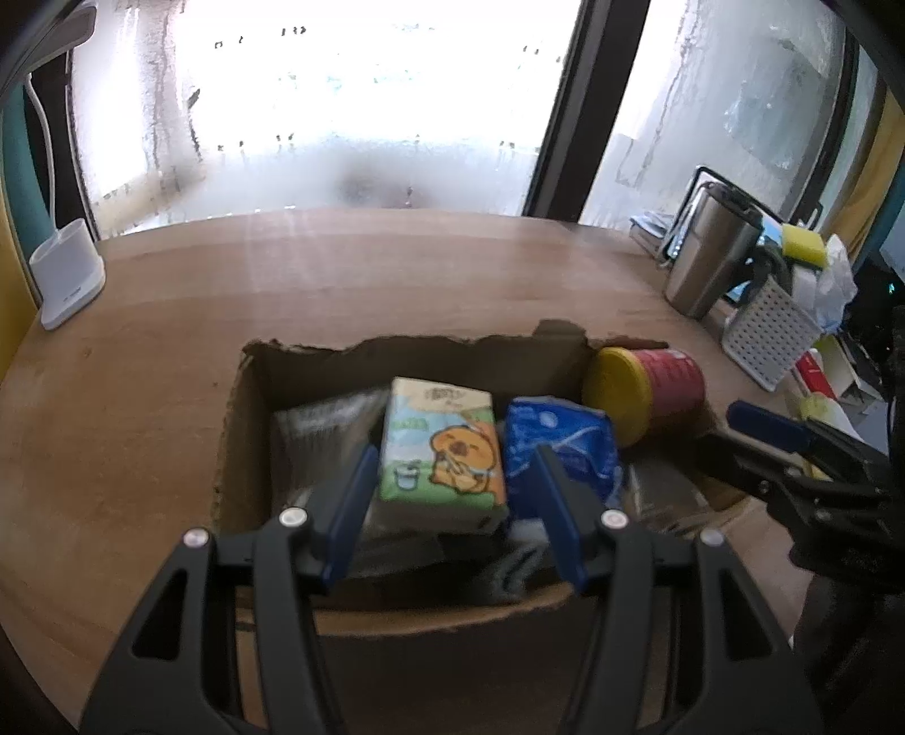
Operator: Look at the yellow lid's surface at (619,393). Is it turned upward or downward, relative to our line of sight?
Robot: down
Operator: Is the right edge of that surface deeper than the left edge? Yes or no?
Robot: no
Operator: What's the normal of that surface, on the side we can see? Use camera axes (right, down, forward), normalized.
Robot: (-0.95, 0.09, -0.30)
